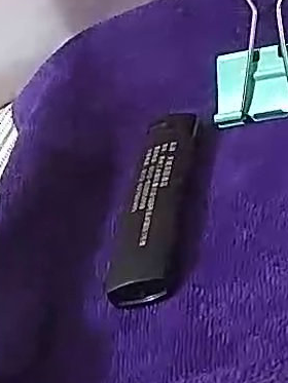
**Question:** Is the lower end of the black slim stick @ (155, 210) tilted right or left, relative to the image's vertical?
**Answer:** Left

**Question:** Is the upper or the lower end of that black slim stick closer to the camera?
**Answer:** The lower end

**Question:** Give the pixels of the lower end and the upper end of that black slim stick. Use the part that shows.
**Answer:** (137, 311) and (181, 111)

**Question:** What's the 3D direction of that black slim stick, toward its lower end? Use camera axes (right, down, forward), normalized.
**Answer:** (-0.15, 0.67, -0.73)

